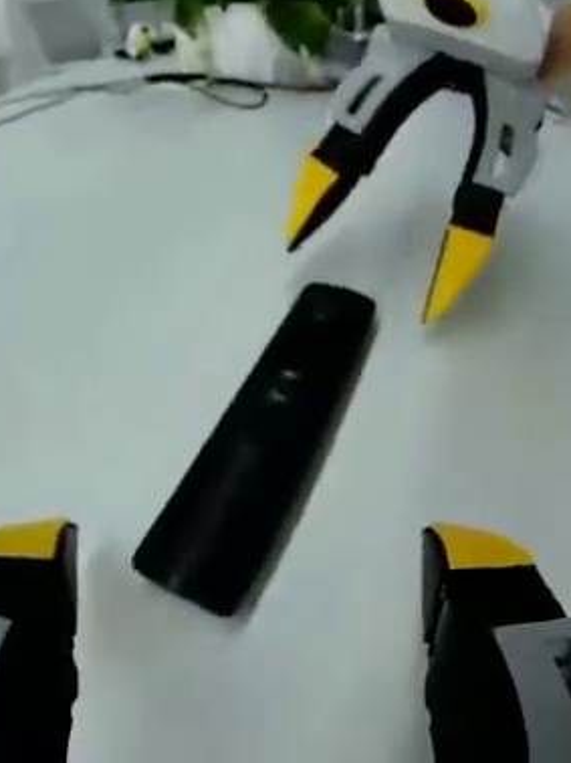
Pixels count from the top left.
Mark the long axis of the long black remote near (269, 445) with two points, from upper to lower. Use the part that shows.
(344, 286) and (186, 600)
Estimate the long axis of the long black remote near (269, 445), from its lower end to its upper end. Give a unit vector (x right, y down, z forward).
(0.37, -0.73, 0.58)
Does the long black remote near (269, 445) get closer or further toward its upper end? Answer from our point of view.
further
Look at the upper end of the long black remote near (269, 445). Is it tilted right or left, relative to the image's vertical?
right
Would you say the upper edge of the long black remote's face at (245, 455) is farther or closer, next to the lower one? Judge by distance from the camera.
farther
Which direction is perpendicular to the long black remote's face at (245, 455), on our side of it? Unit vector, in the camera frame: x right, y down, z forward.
(0.10, -0.59, -0.80)
